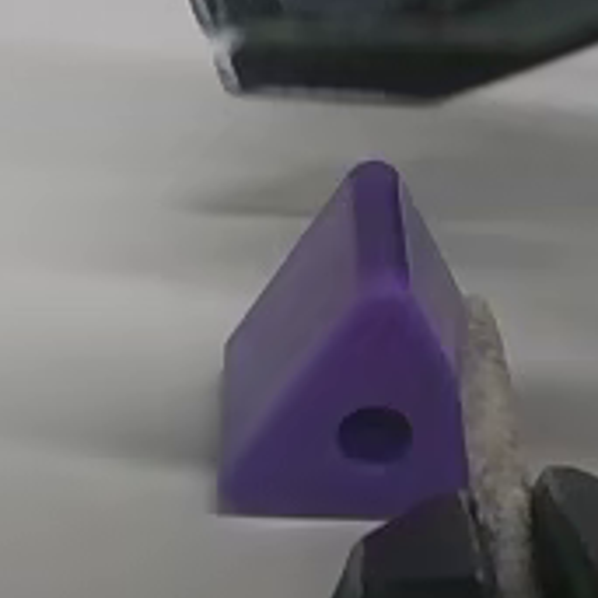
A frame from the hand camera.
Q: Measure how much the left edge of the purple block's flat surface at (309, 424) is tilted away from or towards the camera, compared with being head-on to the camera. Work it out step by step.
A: Normal (right, down, forward): (-0.11, 0.50, -0.86)
Result: 7 deg away.
